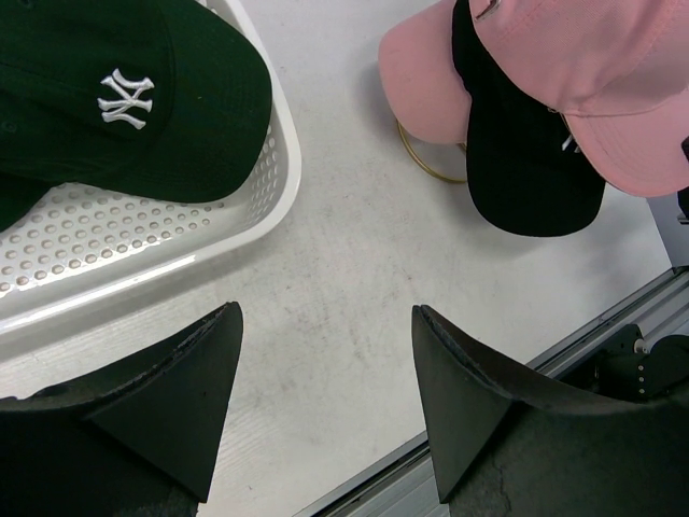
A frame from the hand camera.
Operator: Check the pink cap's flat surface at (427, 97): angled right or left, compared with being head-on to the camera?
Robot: left
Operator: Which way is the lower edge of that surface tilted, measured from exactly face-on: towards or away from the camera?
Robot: away
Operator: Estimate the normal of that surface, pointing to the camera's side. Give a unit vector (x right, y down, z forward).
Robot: (-0.37, 0.50, -0.78)
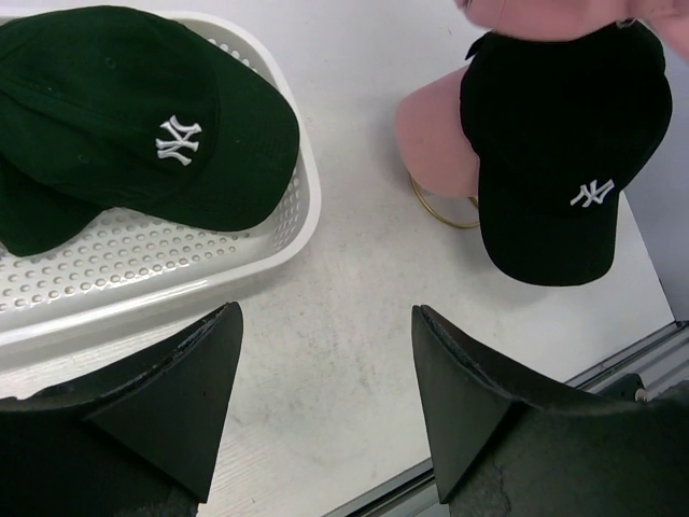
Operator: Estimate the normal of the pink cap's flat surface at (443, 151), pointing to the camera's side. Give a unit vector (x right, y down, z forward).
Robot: (-0.45, 0.38, -0.81)
